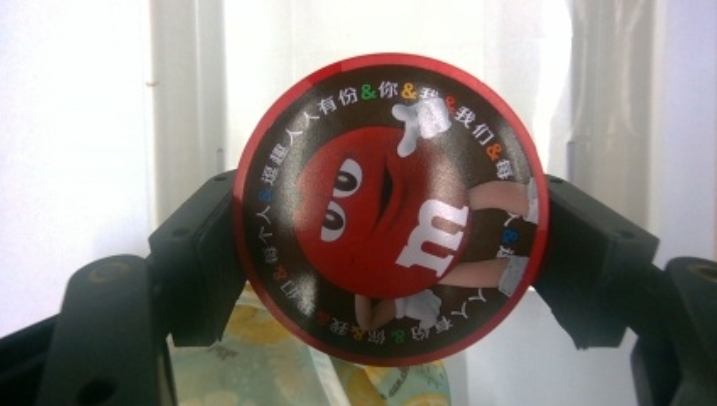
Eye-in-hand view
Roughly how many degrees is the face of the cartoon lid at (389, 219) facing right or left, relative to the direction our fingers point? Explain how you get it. Normal (right, down, forward): [-0.09, 0.17, -0.98]
Fingers: [0.00, -0.30, 0.95]
Result: Left by 5 deg
